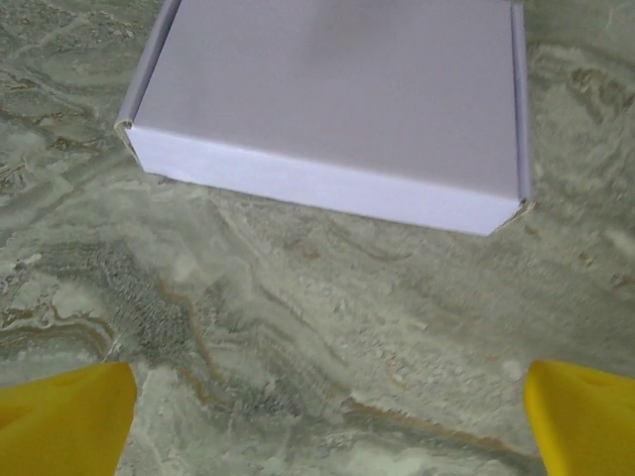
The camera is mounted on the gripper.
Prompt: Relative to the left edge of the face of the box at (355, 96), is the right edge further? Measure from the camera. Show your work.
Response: Normal (right, down, forward): [0.10, -0.32, -0.94]
Result: Yep

